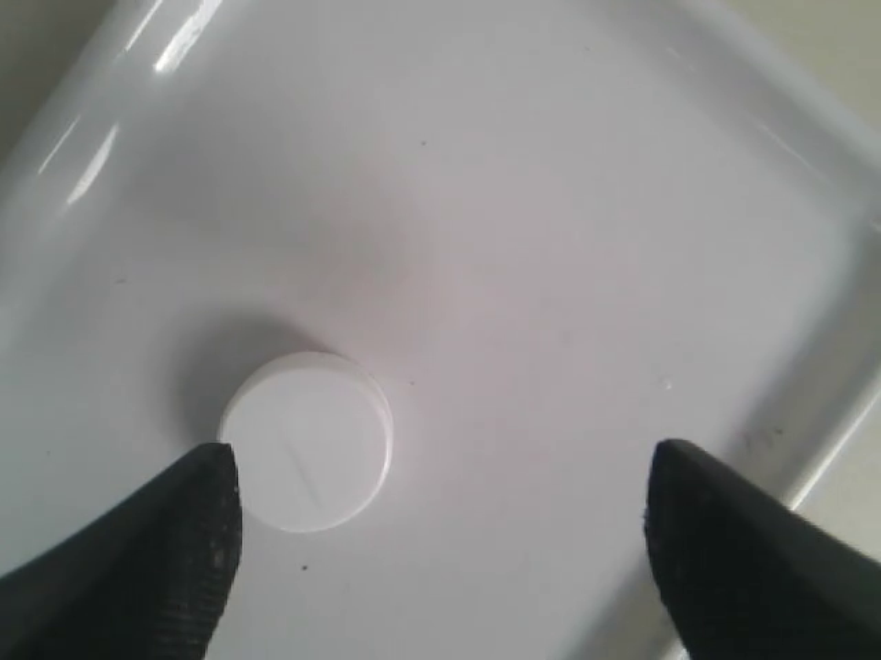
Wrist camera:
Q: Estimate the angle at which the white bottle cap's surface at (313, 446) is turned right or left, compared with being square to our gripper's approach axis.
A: Right by 5 degrees
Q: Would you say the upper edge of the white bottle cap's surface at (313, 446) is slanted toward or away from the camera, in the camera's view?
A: Toward
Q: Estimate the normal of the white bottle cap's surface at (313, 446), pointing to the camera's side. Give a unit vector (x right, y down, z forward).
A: x=0.11, y=0.09, z=-0.99
